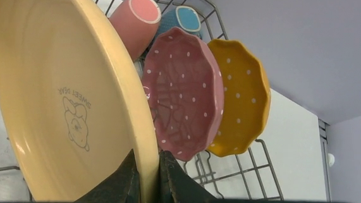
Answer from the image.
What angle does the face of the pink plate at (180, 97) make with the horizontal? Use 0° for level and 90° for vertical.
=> 87 degrees
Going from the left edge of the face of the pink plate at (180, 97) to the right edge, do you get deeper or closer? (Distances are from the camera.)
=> closer
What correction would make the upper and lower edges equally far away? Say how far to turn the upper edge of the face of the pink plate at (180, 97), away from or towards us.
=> turn it away from us by 6 degrees
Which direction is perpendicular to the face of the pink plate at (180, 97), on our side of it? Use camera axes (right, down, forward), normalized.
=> [-0.82, 0.07, -0.57]
